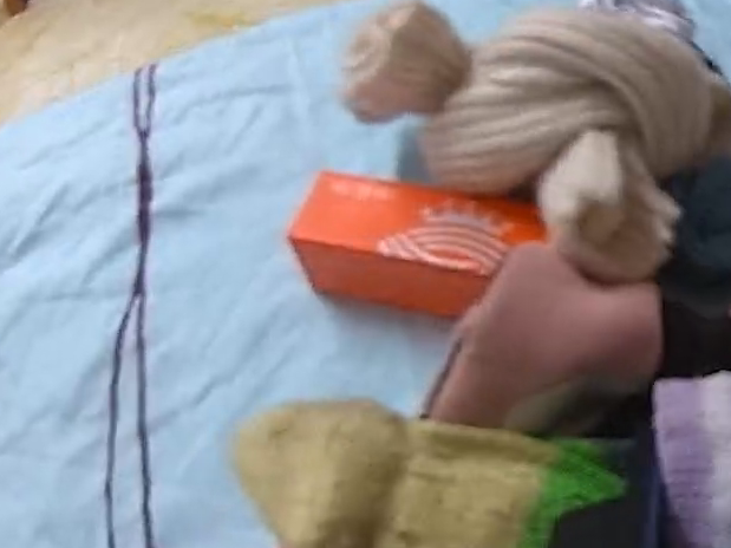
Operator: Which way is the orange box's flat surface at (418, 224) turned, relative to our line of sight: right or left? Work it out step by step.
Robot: Normal (right, down, forward): x=-0.26, y=-0.56, z=-0.78
Result: Left
